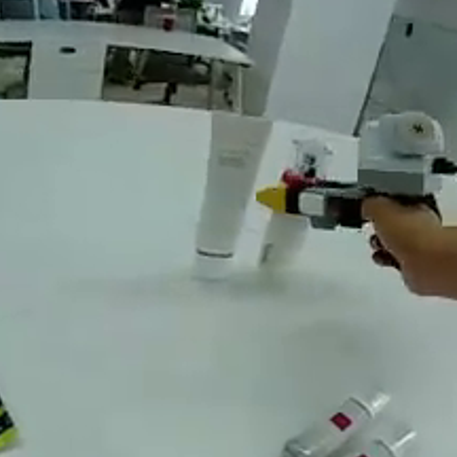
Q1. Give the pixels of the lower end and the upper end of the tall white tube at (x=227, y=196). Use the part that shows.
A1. (x=209, y=277) and (x=244, y=116)

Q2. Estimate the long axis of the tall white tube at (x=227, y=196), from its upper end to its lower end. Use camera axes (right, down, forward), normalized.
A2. x=-0.20, y=0.87, z=0.44

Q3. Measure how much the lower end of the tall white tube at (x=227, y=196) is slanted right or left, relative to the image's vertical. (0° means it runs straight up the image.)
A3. left by 12 deg

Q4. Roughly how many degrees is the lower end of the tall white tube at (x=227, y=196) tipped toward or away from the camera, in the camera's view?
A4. away from the camera by 23 deg

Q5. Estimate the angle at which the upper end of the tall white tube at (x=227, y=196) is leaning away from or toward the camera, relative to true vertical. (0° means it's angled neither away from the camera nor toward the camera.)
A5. away from the camera by 2 deg

